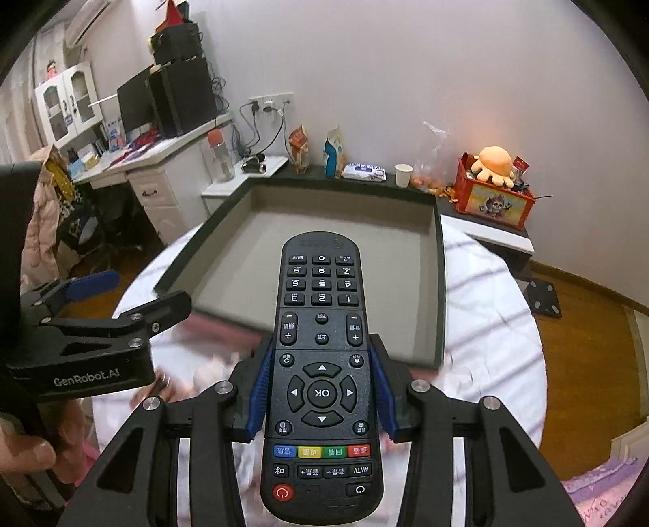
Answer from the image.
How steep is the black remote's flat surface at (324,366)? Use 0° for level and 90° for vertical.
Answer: 6°.
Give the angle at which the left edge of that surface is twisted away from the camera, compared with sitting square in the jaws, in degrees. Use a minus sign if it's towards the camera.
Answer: -1
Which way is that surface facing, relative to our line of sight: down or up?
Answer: Up.
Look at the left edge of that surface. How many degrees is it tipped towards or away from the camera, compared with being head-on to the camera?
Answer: 3° towards the camera.
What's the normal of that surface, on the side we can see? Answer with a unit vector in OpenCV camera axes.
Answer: (0.04, -0.71, -0.70)
